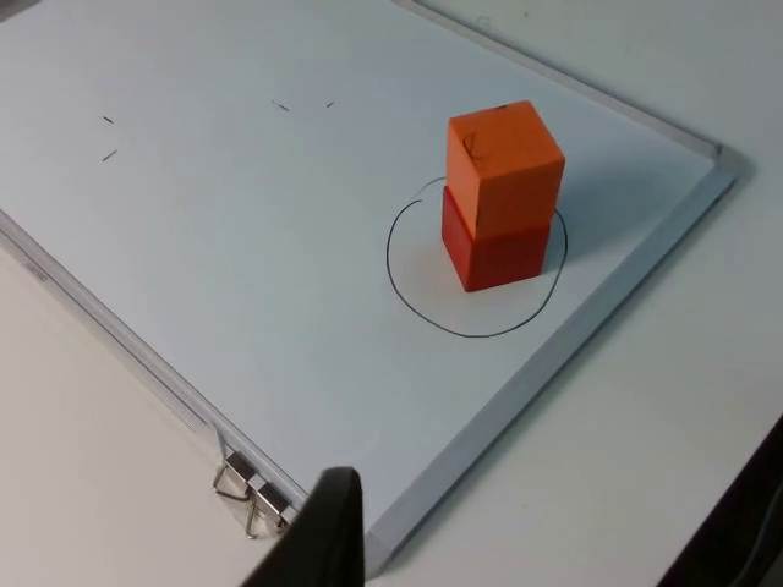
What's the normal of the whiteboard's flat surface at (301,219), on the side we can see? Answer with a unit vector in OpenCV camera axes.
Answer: (-0.04, -0.60, -0.80)
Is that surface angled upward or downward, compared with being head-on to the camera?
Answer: upward
